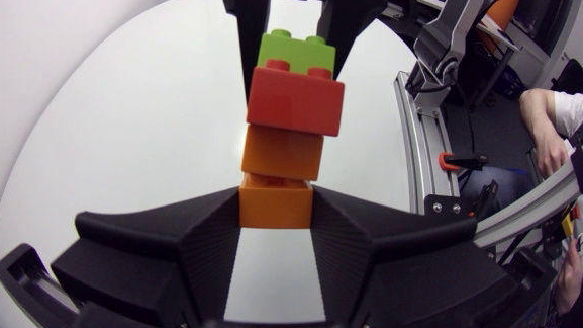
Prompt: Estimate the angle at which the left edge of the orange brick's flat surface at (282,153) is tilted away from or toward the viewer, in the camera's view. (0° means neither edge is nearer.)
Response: Toward by 5 degrees

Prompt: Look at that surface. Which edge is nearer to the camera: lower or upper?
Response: Upper

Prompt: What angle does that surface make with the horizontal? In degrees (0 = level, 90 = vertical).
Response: 42 degrees

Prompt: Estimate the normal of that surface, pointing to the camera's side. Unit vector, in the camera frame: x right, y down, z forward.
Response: [0.12, 0.25, -0.96]

